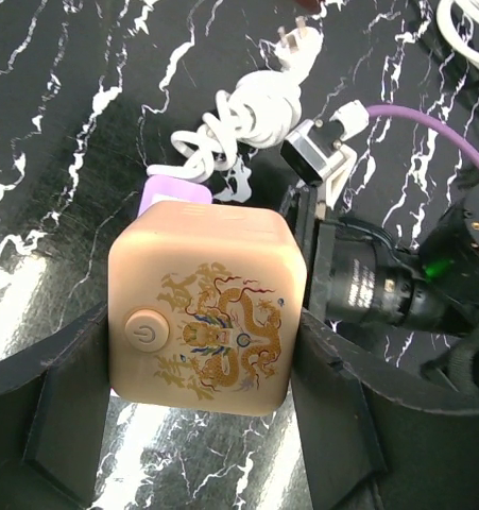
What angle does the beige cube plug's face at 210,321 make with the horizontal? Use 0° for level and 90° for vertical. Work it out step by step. Normal (right, down, forward): (0.07, 0.25, -0.97)
Up: (0.33, -0.04, -0.94)
Result: 22 deg
